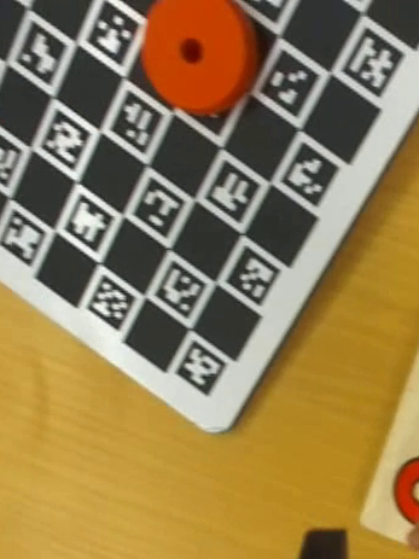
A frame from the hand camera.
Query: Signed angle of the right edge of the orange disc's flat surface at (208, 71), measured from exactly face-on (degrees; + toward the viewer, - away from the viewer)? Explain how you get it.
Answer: Normal (right, down, forward): [-0.45, 0.10, -0.89]
Result: 27
